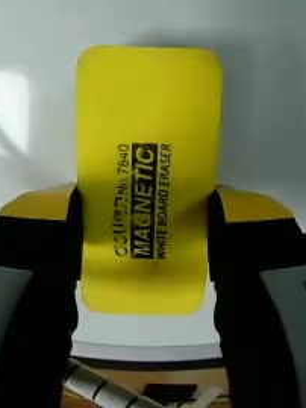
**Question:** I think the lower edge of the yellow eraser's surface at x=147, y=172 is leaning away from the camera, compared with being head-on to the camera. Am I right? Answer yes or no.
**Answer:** yes

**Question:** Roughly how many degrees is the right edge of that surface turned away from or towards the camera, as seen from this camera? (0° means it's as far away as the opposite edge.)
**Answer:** 1 deg away

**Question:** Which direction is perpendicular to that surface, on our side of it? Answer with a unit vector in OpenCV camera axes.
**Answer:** [0.04, 0.38, -0.92]

